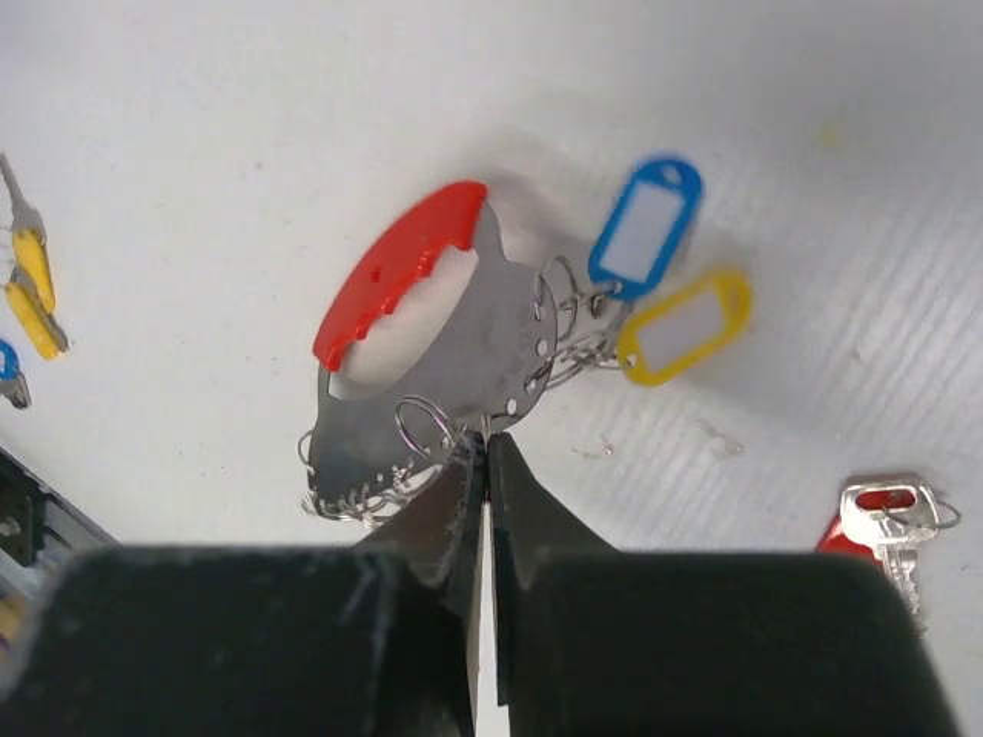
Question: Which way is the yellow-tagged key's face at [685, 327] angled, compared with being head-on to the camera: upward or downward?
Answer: down

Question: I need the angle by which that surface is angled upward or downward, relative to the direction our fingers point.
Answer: up by 35 deg

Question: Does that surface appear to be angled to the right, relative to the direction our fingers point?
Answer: nope

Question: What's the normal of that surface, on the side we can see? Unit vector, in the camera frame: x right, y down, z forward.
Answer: [-0.43, 0.23, -0.87]

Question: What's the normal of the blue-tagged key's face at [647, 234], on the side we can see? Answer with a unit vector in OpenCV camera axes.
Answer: [-0.44, 0.21, -0.87]

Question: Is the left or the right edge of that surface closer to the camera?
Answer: right

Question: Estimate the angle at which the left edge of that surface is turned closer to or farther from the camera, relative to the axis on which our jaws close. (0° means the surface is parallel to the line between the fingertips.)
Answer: farther by 26 deg

